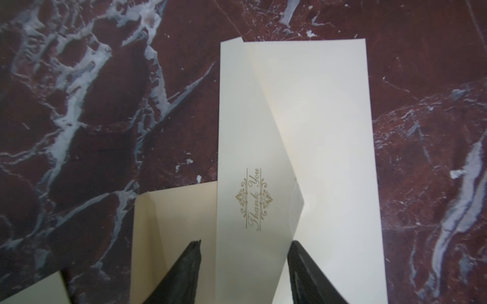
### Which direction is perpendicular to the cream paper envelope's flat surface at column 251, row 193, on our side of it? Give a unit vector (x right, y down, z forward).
x=-0.04, y=-0.12, z=-0.99

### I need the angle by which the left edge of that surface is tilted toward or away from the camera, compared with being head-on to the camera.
0°.

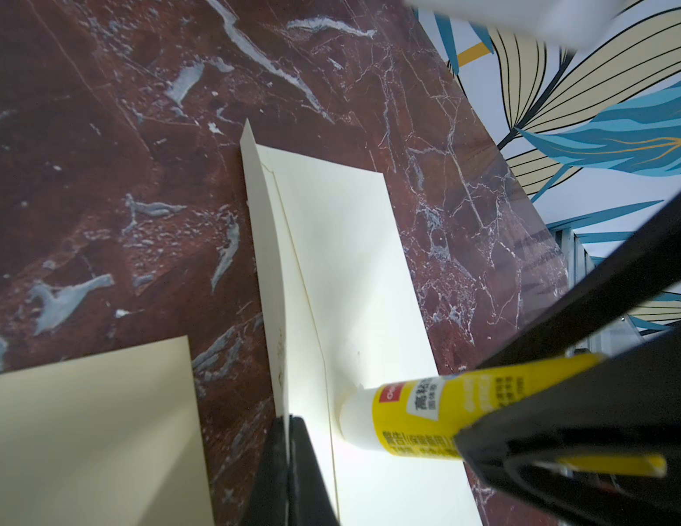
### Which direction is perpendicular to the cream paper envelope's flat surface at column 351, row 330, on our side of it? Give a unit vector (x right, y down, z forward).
x=0.66, y=-0.31, z=-0.68

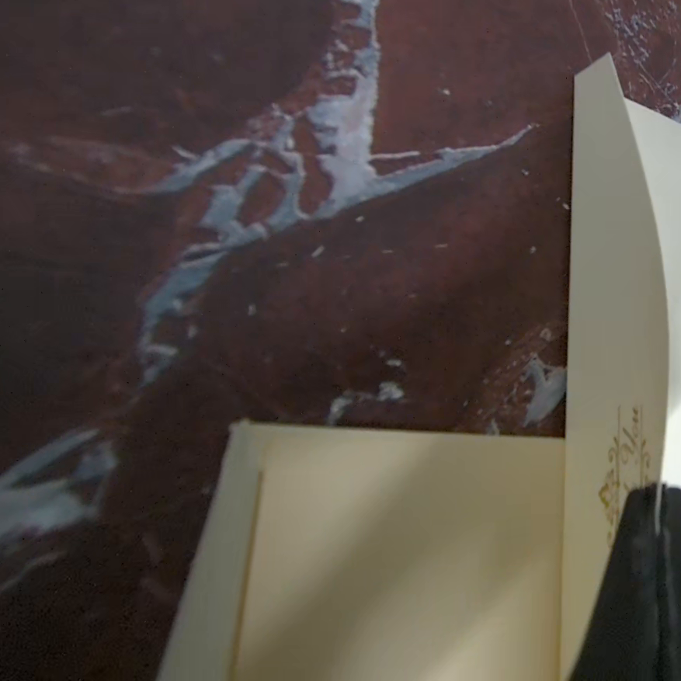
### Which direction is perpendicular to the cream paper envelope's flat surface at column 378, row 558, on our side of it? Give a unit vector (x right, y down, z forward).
x=0.22, y=-0.06, z=-0.97

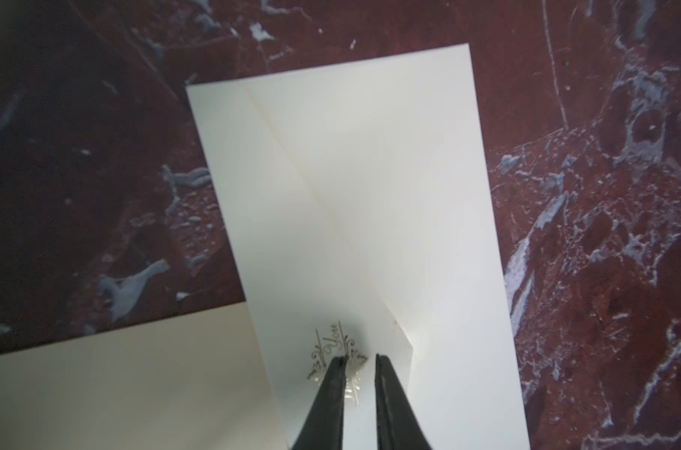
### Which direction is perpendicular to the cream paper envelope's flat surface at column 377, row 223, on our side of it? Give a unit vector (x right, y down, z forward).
x=0.11, y=0.08, z=-0.99

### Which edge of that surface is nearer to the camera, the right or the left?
The left edge.

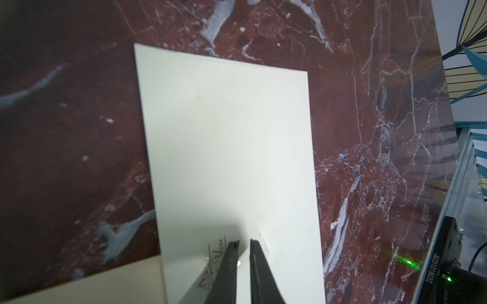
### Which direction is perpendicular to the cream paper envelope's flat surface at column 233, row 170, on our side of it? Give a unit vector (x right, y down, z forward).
x=0.48, y=0.00, z=-0.88

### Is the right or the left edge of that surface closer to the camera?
The left edge.

